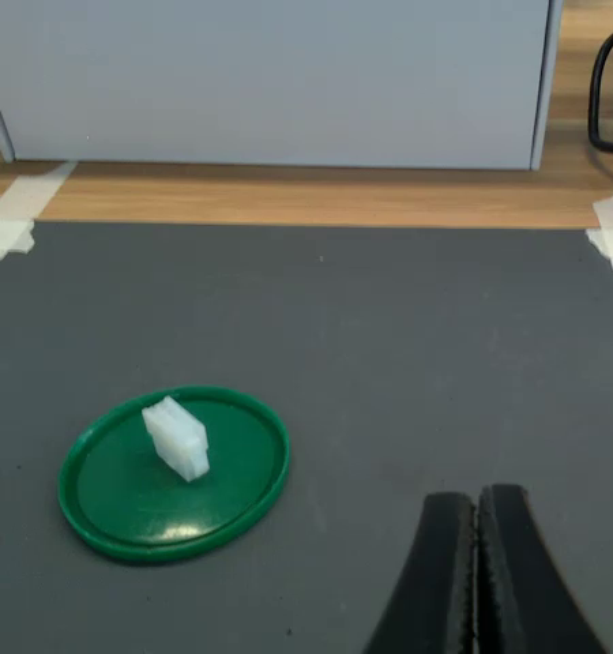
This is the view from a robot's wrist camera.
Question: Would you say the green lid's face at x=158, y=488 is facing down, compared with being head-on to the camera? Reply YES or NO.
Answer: NO

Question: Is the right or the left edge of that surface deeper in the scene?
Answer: The left edge.

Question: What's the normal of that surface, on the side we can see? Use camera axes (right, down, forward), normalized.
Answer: [-0.09, -0.78, -0.62]

